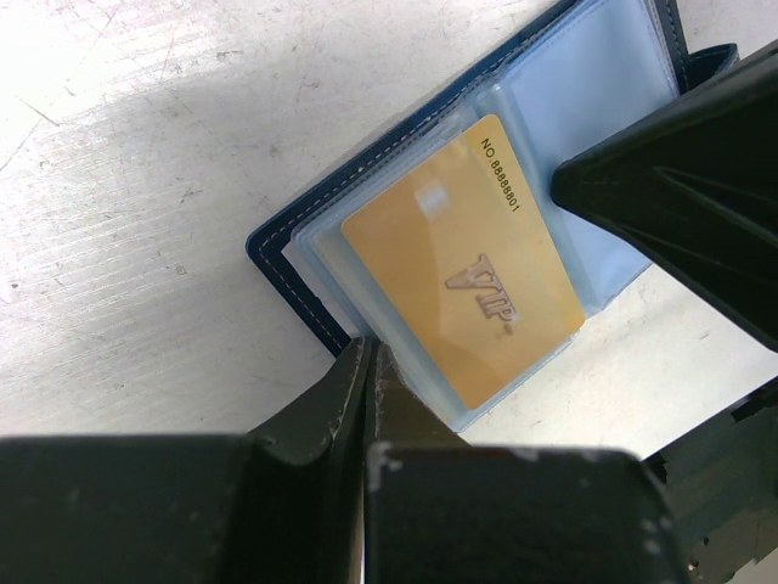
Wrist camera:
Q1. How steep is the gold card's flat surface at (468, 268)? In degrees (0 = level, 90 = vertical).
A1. 4 degrees

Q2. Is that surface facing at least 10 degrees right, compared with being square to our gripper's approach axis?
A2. yes

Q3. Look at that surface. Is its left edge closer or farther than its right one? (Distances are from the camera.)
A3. closer

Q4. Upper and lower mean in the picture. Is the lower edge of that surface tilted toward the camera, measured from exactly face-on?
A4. no

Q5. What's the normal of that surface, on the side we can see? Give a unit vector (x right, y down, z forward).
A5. (0.33, 0.33, -0.88)

